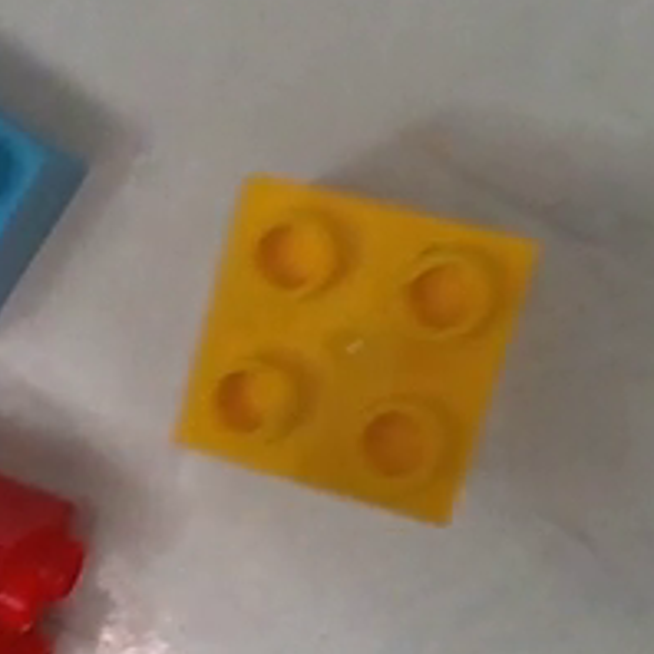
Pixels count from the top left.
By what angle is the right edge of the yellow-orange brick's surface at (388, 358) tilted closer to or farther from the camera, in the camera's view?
Closer by 2 degrees.

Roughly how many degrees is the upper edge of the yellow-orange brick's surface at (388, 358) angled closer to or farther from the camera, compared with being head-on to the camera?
Closer by 2 degrees.

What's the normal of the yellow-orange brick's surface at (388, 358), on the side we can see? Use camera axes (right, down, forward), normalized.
(-0.09, 0.01, -1.00)

